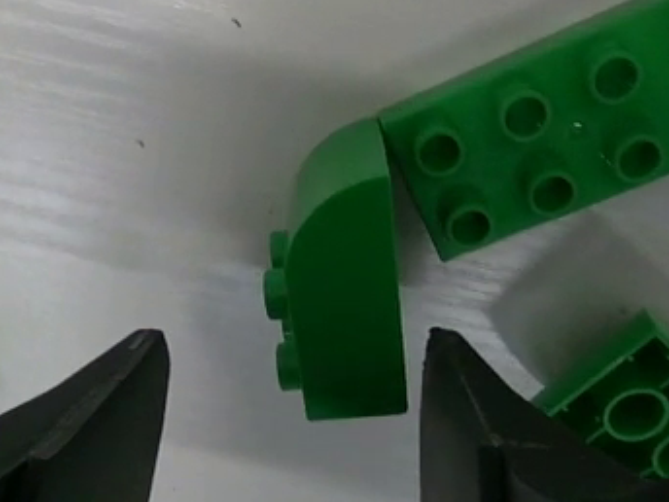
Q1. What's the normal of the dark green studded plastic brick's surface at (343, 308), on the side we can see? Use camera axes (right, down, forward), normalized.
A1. (0.01, 0.43, -0.90)

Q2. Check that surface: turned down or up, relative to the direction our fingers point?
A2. Up.

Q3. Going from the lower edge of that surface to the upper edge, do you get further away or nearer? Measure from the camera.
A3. Nearer.

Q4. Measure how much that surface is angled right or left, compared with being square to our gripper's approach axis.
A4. 2° left.

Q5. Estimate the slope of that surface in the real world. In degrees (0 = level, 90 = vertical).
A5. 1°.

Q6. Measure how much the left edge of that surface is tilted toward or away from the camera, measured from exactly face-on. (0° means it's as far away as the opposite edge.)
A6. 1° toward the camera.

